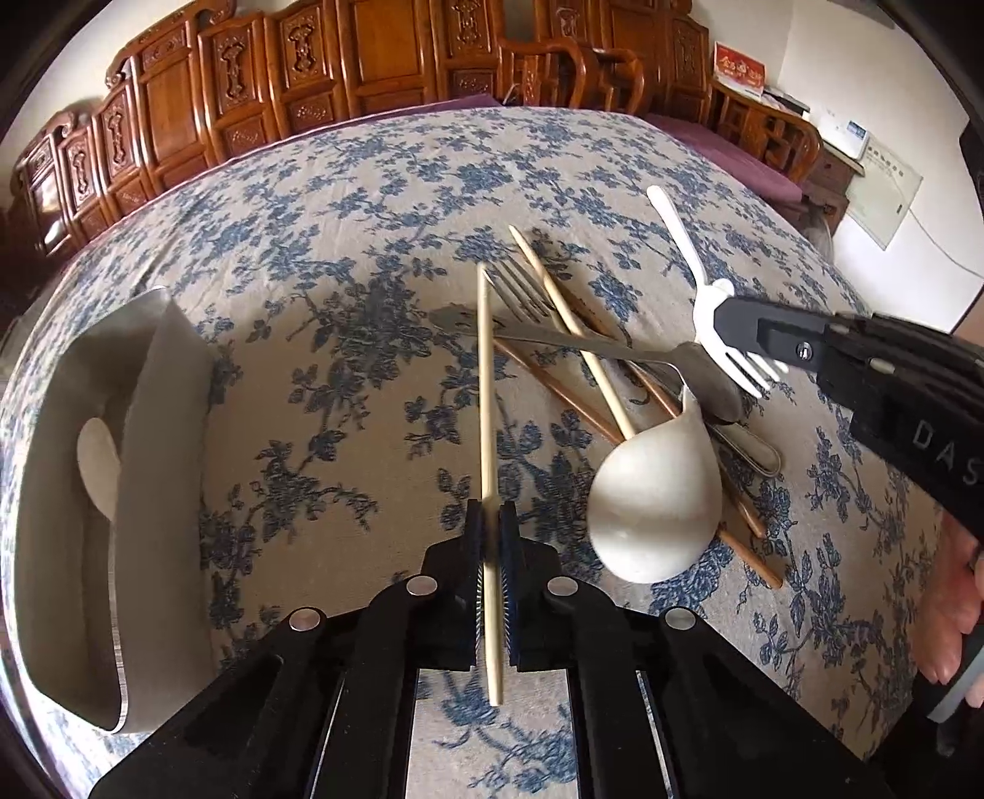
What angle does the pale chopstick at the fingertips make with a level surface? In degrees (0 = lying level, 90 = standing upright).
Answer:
1 deg.
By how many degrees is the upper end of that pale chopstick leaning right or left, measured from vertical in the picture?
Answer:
Left by 2 deg.
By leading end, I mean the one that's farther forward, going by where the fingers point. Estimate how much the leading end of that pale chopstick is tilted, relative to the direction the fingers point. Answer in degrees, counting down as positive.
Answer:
-46
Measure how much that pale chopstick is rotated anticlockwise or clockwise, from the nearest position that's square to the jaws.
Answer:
Anticlockwise by 2 deg.
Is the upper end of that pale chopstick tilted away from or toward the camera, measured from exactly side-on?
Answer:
Away from the camera.
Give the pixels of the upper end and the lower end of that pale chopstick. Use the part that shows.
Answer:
(483, 263) and (496, 705)
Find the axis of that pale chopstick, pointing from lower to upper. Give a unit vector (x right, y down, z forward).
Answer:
[-0.03, -0.85, 0.53]
